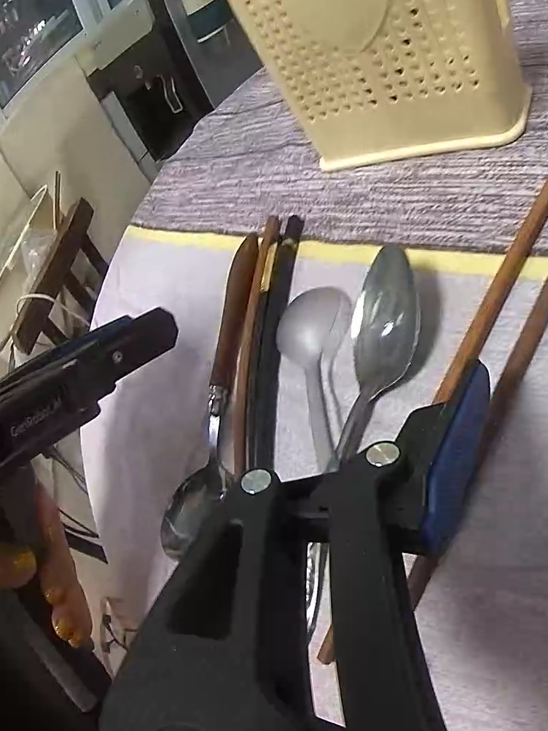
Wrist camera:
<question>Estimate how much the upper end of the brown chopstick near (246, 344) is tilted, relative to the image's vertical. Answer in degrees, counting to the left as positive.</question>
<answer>-8</answer>
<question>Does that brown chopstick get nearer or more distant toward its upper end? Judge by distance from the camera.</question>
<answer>more distant</answer>
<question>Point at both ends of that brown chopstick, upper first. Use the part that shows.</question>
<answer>(273, 214) and (237, 476)</answer>
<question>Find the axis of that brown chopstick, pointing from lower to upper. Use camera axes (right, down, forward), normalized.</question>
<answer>[0.11, -0.87, 0.47]</answer>
